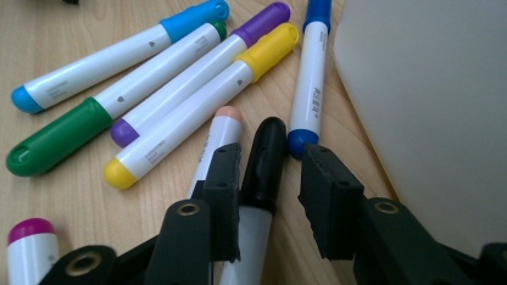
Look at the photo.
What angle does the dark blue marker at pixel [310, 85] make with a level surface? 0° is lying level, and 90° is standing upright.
1 deg.
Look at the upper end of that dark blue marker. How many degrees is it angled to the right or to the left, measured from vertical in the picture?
To the right by 7 deg.
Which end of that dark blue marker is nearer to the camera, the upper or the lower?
The lower end.
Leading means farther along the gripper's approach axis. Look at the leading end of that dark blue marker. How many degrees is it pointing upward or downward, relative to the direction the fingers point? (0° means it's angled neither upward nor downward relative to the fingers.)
Upward by 44 deg.
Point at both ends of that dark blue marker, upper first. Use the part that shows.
[320, 0] and [300, 159]
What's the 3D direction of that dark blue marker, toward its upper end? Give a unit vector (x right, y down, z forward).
(0.20, -0.86, 0.47)
